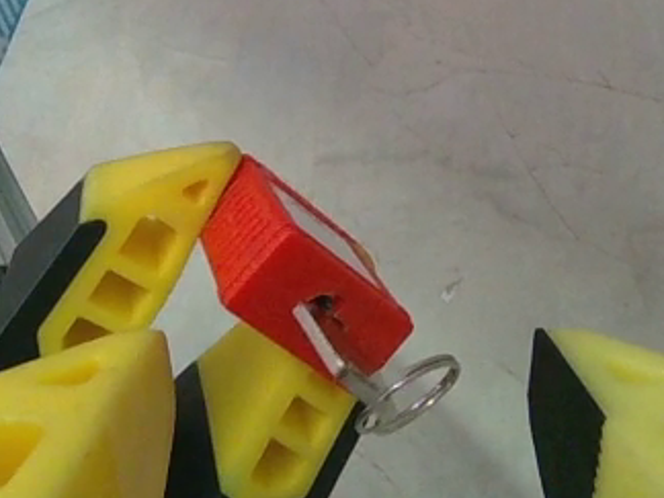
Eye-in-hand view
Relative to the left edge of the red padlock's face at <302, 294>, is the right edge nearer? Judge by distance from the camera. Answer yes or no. No.
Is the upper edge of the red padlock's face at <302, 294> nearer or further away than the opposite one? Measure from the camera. Nearer.
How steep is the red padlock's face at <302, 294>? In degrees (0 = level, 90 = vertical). 72°.
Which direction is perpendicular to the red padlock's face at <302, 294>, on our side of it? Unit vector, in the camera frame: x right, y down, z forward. x=0.29, y=0.45, z=-0.84
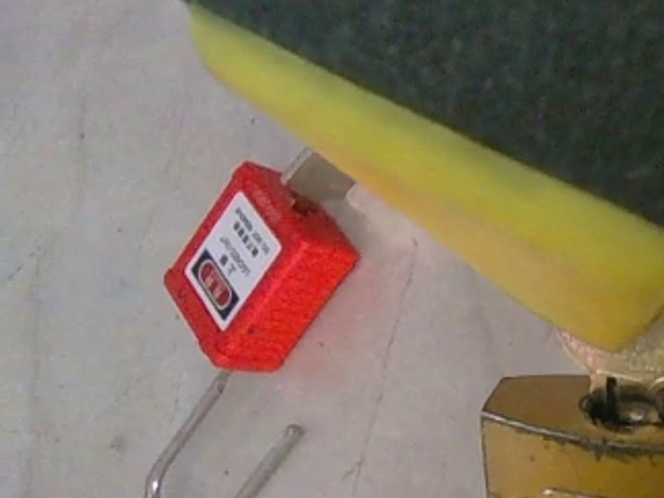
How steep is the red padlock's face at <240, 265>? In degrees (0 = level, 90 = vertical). 1°.
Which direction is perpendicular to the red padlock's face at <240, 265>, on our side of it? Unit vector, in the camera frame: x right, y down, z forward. x=-0.72, y=-0.22, z=-0.66
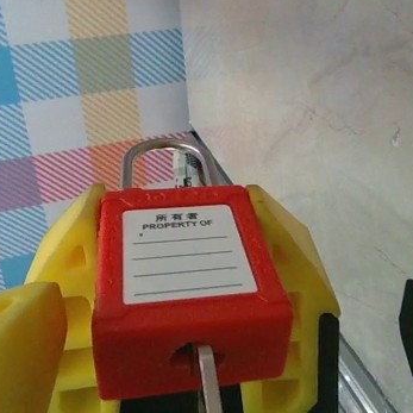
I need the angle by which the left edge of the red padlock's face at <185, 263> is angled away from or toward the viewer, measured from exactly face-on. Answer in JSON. {"direction": "toward", "degrees": 1}
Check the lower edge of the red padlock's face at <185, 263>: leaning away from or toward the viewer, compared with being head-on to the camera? Toward.
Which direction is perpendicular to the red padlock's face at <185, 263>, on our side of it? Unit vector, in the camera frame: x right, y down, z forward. x=0.04, y=-0.81, z=-0.59
